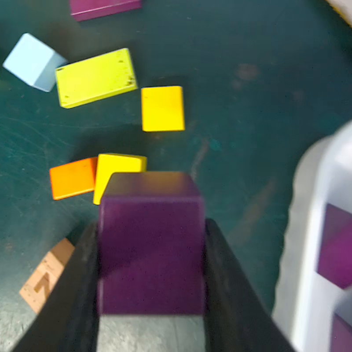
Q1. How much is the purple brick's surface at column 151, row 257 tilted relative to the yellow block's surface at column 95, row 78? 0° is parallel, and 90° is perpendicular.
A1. 9 degrees.

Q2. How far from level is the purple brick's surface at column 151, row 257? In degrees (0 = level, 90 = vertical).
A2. 9 degrees.

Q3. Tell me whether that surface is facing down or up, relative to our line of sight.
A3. Down.

